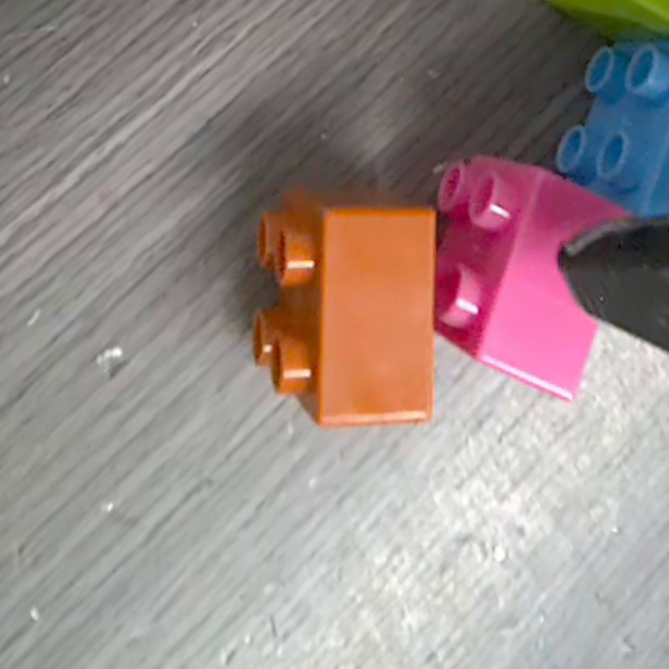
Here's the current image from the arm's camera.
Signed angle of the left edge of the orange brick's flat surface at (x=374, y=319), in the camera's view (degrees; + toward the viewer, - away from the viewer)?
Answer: 20
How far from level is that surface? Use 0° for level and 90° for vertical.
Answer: 1 degree
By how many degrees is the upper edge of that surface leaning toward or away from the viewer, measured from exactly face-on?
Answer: toward by 11 degrees
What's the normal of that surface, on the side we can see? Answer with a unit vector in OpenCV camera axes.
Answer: [0.30, 0.19, -0.93]
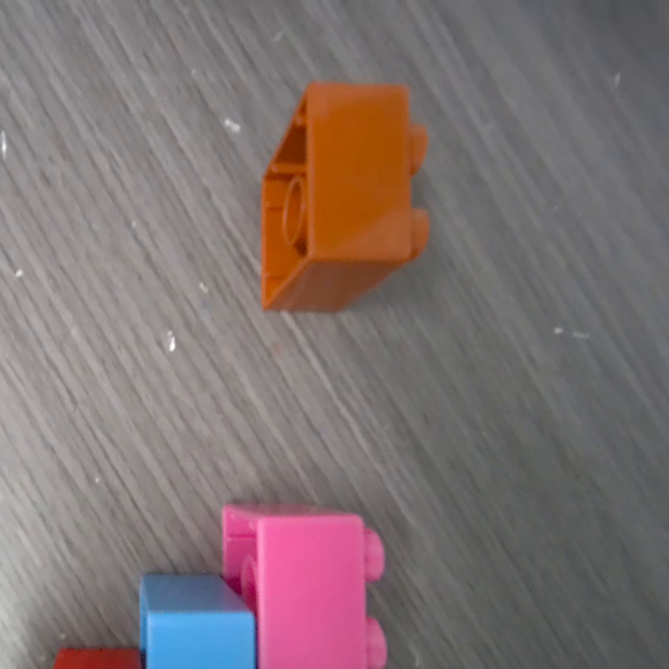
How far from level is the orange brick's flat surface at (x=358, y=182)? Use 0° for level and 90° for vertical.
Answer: 1 degree
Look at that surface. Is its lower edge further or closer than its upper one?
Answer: closer
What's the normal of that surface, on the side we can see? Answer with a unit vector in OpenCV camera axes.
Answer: [0.37, -0.24, -0.90]
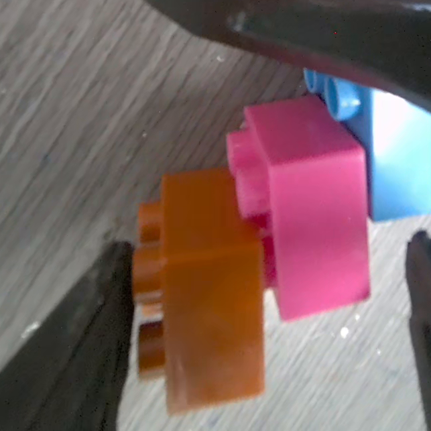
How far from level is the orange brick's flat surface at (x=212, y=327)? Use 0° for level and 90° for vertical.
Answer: 7 degrees
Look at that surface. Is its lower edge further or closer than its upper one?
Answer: further
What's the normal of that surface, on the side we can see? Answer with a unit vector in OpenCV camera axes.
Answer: [0.10, 0.41, -0.91]
